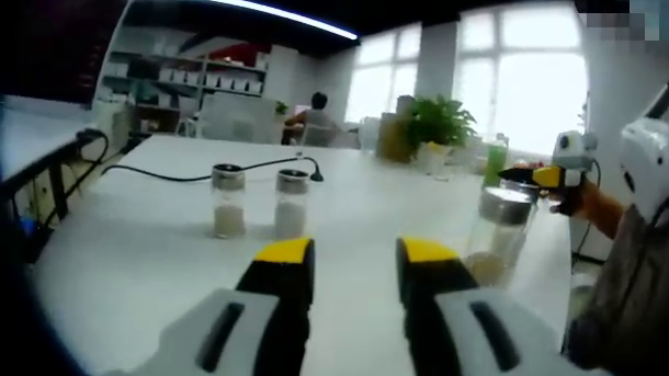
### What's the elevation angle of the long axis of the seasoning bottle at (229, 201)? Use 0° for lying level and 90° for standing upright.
88°.

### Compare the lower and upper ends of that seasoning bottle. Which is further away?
The lower end.

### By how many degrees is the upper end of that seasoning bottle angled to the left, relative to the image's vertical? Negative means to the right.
2

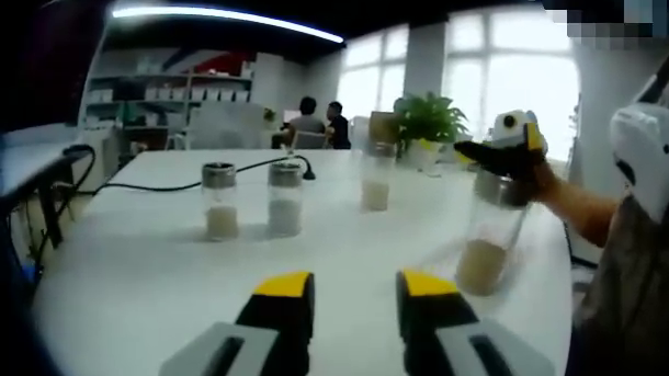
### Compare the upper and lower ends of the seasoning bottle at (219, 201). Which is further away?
The lower end.

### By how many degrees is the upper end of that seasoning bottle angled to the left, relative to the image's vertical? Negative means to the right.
2

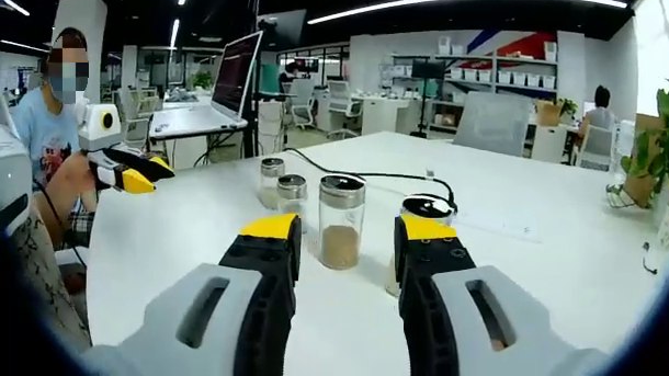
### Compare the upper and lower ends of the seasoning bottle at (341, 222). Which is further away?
The lower end.

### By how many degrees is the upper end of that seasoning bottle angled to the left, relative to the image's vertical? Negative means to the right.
-2

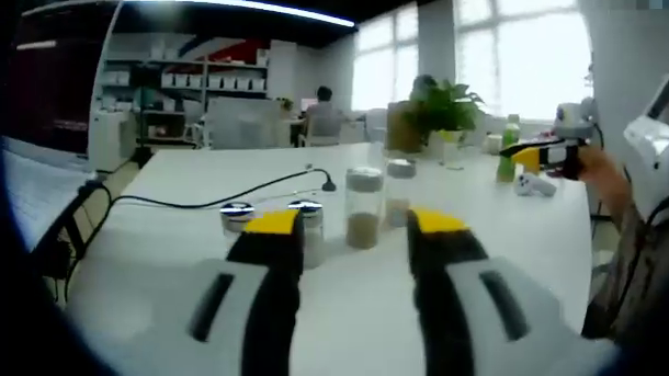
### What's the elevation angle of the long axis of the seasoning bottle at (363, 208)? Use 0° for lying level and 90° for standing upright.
90°.

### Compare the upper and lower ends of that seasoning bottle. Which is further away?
The lower end.

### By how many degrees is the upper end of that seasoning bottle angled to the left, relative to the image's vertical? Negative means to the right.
-4

